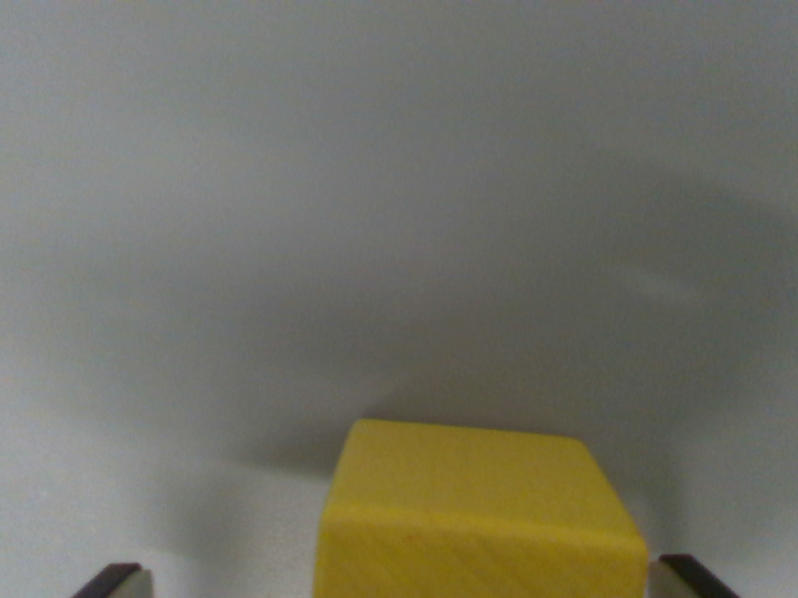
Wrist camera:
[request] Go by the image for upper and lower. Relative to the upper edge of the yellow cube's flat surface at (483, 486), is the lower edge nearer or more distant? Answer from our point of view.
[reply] nearer
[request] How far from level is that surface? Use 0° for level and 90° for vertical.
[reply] 90 degrees
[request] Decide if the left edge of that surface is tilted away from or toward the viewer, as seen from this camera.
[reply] toward the viewer
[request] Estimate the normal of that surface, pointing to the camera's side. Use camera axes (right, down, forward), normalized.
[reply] [0.09, -0.98, -0.15]
